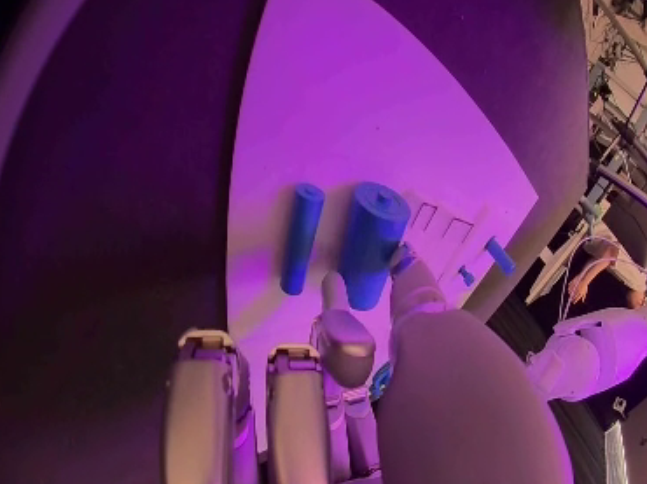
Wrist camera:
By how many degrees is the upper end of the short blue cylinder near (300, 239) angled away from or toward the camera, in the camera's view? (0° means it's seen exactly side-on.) toward by 32 deg
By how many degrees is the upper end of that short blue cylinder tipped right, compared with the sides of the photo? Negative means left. 12
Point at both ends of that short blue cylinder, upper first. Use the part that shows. (312, 185) and (289, 294)
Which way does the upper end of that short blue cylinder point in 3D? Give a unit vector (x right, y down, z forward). [0.27, -0.82, -0.50]
